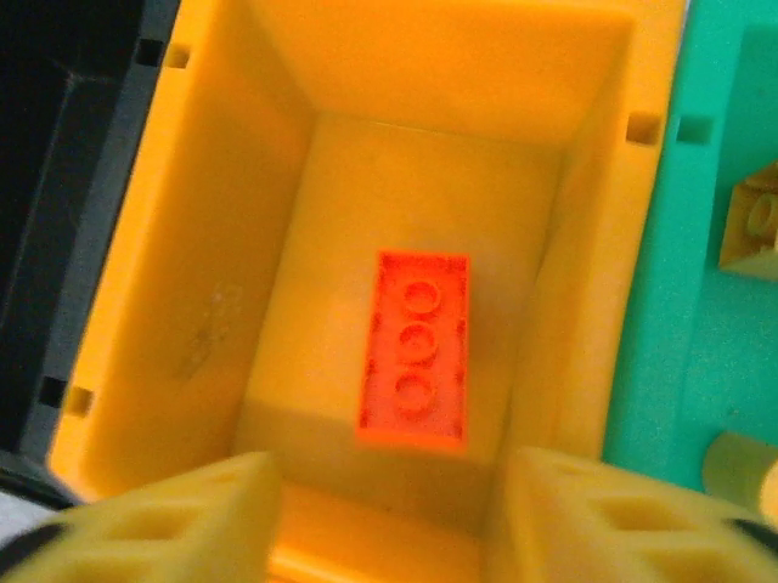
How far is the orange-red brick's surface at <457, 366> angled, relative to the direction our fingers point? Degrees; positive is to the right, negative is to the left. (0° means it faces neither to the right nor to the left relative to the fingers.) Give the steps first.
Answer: Normal (right, down, forward): (-0.09, -0.28, -0.95)
Fingers: (0.00, -0.43, 0.91)
Result: -6
